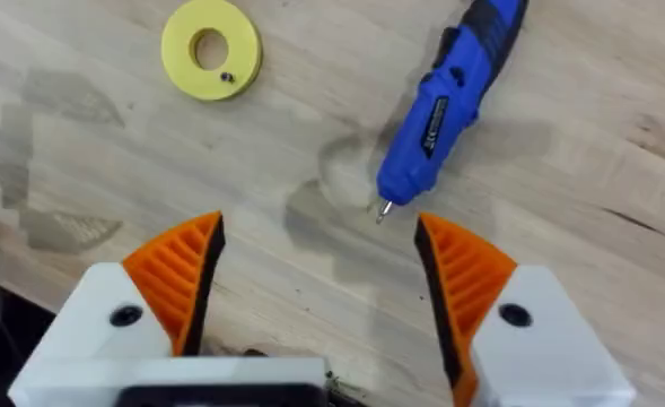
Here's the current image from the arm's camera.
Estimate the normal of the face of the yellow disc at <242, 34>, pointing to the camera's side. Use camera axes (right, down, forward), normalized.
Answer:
x=-0.04, y=0.17, z=-0.98
